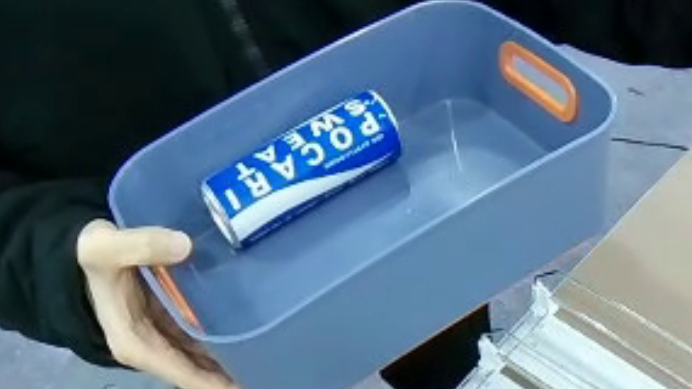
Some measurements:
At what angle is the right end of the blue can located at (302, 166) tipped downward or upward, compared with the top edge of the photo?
upward by 32°
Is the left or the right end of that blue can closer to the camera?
the left end
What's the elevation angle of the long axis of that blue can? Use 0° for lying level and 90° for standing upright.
0°
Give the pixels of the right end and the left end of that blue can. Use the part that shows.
(392, 113) and (215, 222)
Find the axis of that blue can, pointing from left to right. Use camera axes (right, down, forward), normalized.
(0.83, -0.52, 0.18)
